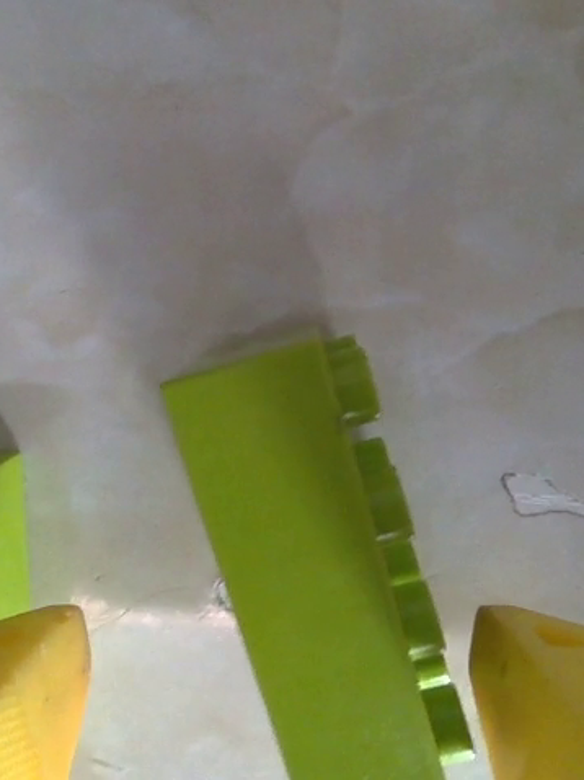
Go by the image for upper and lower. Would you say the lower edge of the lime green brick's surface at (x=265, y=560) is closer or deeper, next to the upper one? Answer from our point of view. deeper
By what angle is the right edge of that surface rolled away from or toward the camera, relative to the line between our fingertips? toward by 3 degrees
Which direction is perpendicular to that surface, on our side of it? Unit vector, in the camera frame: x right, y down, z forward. [-0.02, 0.16, -0.99]
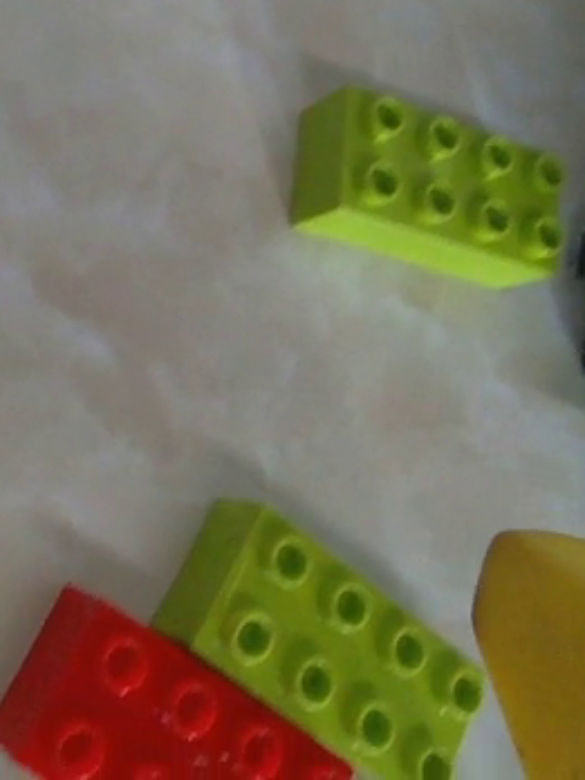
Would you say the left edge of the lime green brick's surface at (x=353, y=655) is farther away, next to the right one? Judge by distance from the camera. no
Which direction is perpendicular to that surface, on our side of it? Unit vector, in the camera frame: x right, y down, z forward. [0.56, -0.08, -0.83]
